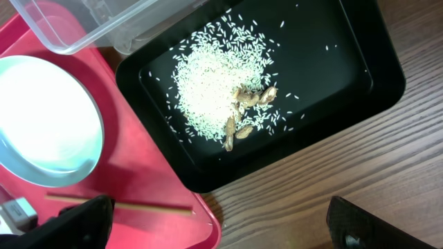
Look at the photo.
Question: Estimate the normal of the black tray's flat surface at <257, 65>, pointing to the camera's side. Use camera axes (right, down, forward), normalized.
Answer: (-0.09, 0.29, -0.95)

